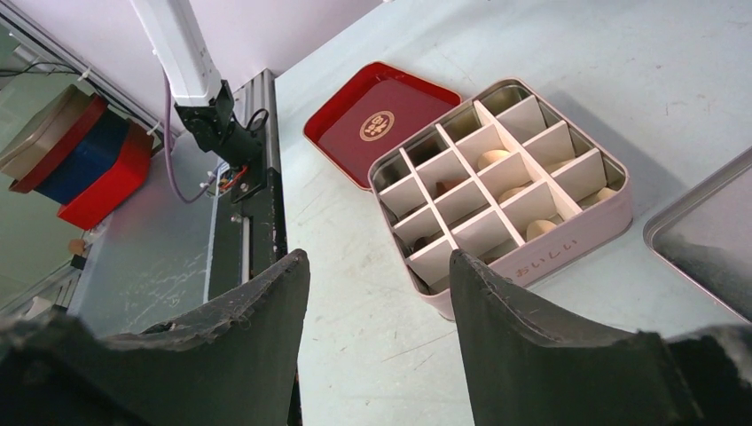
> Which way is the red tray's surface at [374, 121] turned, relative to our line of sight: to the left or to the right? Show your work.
Normal (right, down, forward): (-0.51, -0.52, -0.69)
Result: to the left
